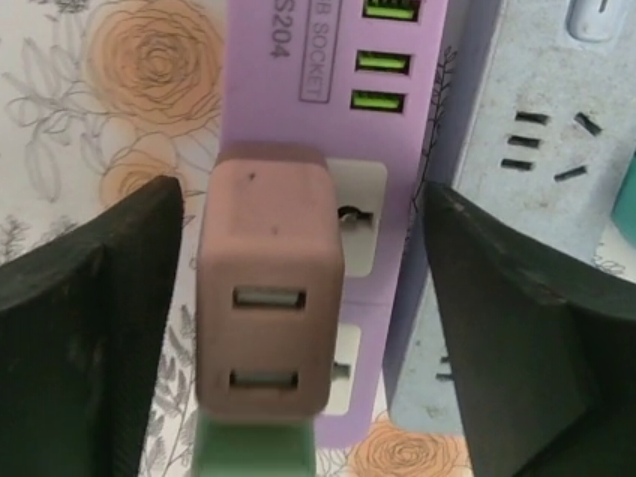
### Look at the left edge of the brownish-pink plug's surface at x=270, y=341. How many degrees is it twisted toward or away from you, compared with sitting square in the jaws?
Toward me by 3 deg.

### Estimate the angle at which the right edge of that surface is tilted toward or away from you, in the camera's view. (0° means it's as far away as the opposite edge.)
0 deg.

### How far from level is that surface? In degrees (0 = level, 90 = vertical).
1 deg.

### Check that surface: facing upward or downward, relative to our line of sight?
Downward.

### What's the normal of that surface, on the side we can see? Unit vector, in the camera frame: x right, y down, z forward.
x=0.06, y=0.53, z=-0.84

